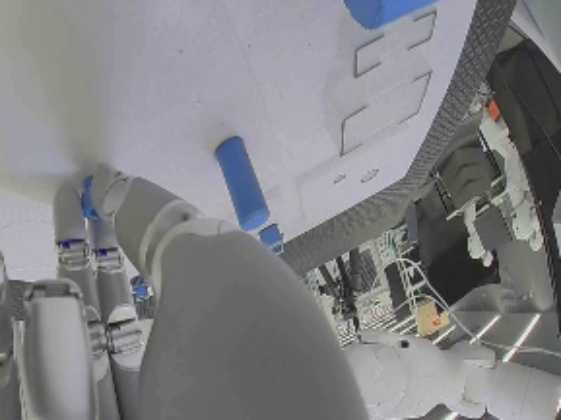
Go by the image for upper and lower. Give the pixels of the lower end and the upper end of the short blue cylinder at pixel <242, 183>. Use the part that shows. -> <258, 226> and <225, 140>
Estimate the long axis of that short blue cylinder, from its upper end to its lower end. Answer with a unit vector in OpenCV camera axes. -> x=0.40, y=0.83, z=-0.39
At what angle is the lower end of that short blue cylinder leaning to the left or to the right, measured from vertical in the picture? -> to the right by 21°
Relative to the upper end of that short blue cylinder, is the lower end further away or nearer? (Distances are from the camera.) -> nearer
